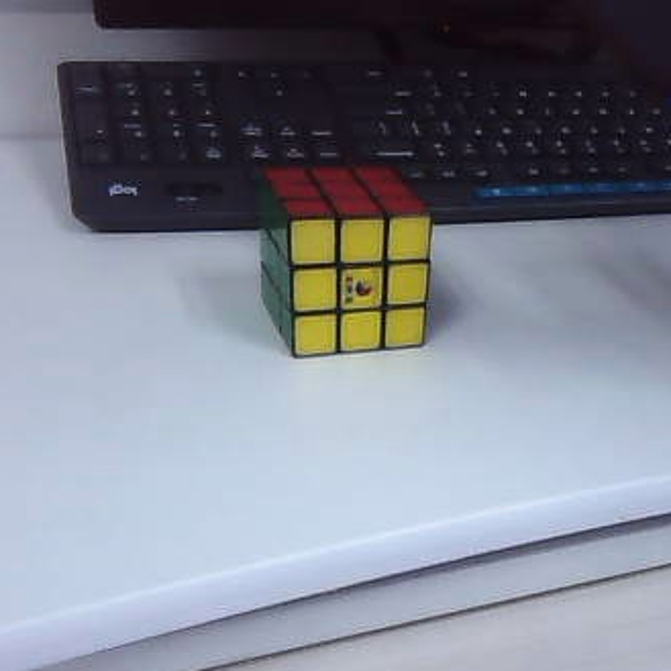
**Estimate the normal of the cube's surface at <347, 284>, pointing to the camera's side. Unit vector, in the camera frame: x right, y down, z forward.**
x=0.20, y=0.45, z=-0.87

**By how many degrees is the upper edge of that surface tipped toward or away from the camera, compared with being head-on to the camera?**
24 deg toward

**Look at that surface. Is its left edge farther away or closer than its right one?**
Closer

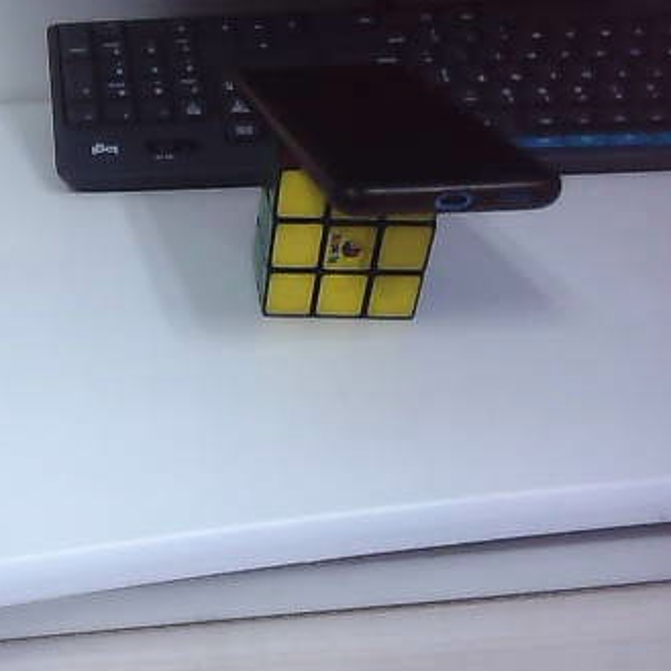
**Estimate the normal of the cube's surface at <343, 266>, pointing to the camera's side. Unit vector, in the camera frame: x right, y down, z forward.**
x=0.15, y=0.50, z=-0.85

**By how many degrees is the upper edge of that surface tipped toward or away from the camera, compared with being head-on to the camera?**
26 deg toward

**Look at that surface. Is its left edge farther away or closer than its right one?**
Closer

